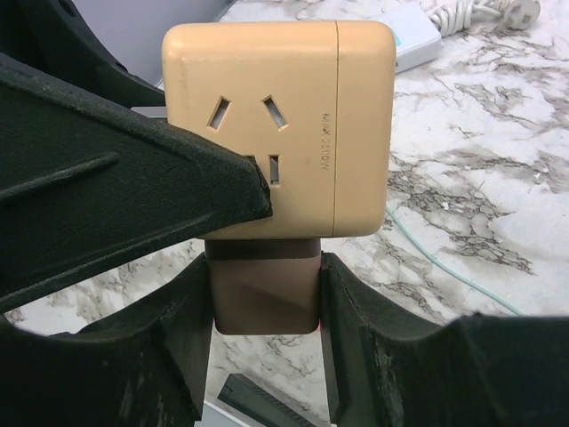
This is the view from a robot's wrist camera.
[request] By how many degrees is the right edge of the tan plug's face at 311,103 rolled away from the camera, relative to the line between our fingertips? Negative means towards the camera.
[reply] 1
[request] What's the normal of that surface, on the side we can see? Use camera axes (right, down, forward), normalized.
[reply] [0.00, 0.27, -0.96]
